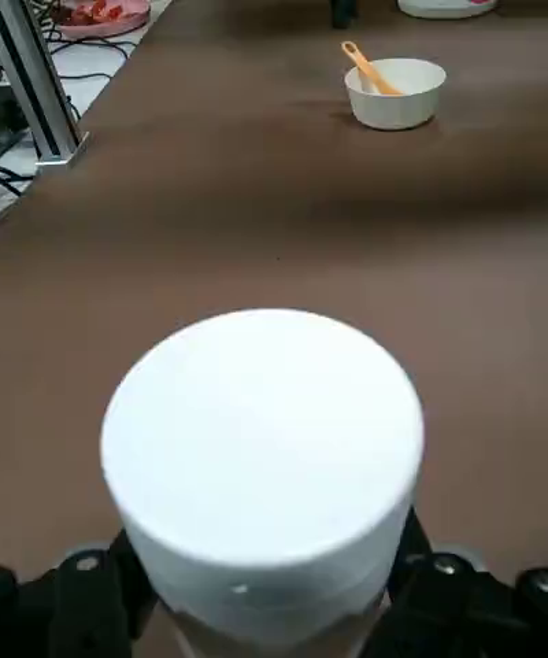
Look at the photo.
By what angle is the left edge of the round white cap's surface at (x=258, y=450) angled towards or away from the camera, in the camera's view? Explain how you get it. Normal (right, down, forward): [-0.04, -0.69, -0.72]
Result: Away by 4°
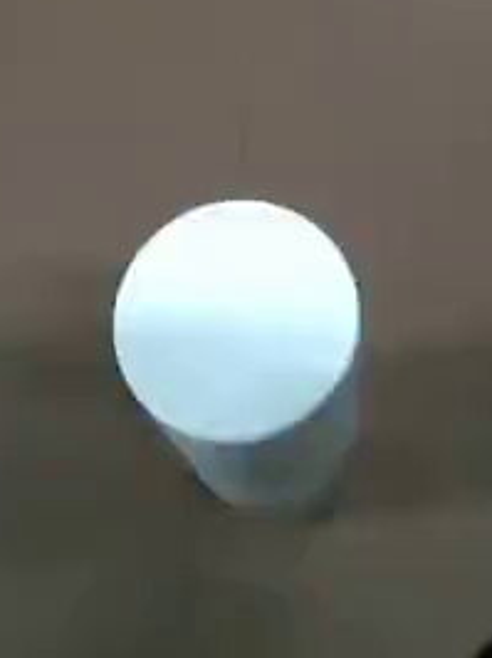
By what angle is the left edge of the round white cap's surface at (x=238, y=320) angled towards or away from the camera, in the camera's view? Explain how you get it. Normal (right, down, forward): [-0.09, -0.28, -0.95]
Result: Away by 6°
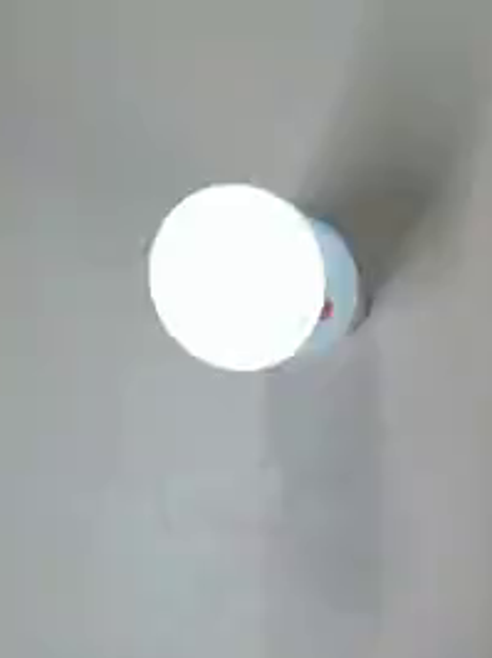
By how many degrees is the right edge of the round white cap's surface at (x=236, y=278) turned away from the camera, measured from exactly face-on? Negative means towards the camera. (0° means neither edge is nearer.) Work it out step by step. Normal (right, down, forward): [-0.21, 0.02, -0.98]
Result: -13
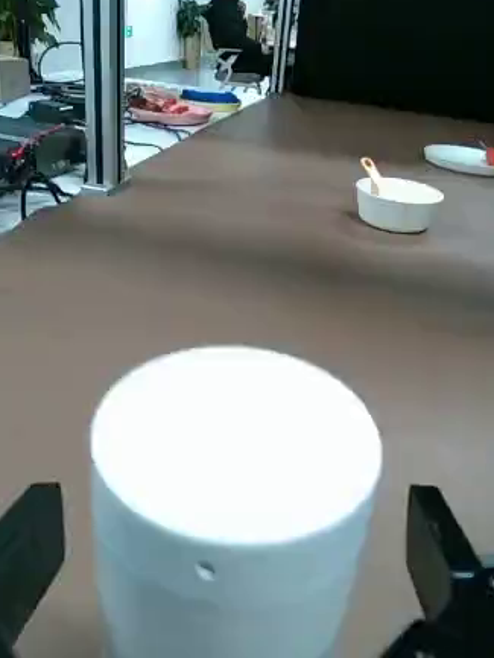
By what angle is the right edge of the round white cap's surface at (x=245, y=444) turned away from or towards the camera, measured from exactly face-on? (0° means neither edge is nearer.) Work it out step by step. Normal (right, down, forward): [0.07, -0.85, -0.51]
Result: Away by 6°
